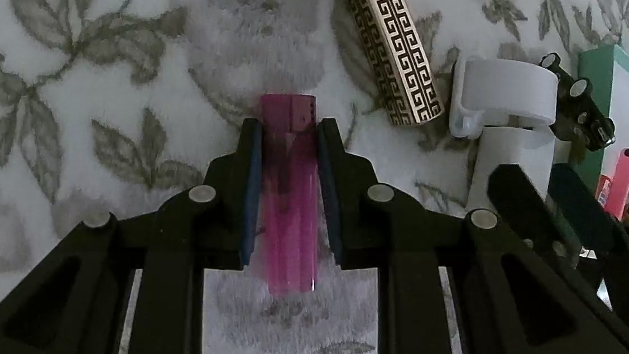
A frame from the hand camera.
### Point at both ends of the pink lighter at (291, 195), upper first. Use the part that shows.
(290, 93) and (291, 296)

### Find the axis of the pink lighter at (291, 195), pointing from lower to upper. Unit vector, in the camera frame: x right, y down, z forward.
[-0.01, -0.98, -0.19]

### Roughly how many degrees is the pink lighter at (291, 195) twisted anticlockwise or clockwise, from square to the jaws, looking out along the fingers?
Anticlockwise by 1 degree.

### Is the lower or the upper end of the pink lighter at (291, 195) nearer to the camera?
Upper.

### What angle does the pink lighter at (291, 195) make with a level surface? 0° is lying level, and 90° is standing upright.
0 degrees.

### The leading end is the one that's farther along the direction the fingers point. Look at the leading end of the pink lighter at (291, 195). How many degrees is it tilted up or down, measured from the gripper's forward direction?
Up by 63 degrees.

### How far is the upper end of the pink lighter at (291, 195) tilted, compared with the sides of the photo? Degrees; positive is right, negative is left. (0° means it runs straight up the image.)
0

